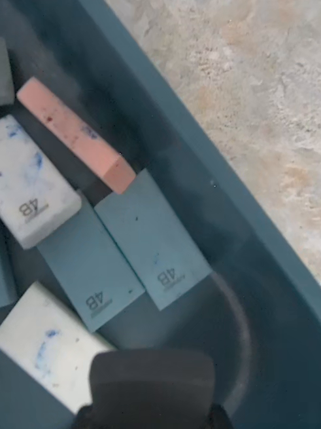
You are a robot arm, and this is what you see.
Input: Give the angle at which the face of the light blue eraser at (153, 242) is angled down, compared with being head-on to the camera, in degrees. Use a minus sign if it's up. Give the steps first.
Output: Normal (right, down, forward): (0.01, 0.04, -1.00)
Result: 6
